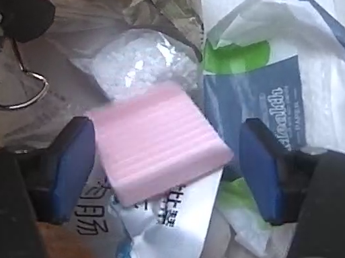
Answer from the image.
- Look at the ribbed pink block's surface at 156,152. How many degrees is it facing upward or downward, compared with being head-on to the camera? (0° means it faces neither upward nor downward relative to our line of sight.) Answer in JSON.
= {"direction": "down", "degrees": 9}
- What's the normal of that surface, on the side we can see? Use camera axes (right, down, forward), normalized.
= (0.01, 0.12, -0.99)
